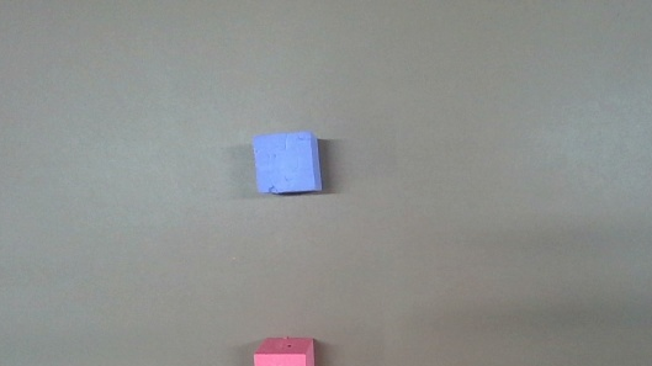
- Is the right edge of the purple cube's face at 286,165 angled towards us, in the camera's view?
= Yes.
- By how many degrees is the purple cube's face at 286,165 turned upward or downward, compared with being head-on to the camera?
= 2 degrees upward.
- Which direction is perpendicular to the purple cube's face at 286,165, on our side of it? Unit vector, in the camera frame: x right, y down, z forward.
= (-0.09, -0.01, -1.00)
